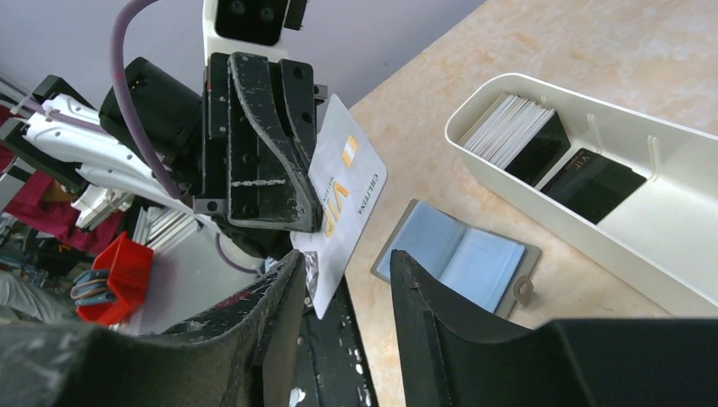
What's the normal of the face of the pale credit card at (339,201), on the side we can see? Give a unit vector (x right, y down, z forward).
[-0.86, 0.01, -0.52]
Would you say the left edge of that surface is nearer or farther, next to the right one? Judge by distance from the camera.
farther
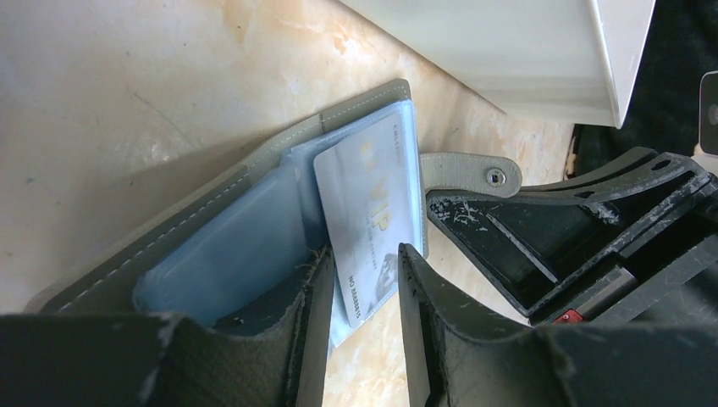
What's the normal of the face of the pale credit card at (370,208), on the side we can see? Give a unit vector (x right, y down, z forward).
[0.76, 0.23, -0.61]
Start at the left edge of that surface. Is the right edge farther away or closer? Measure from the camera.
farther away
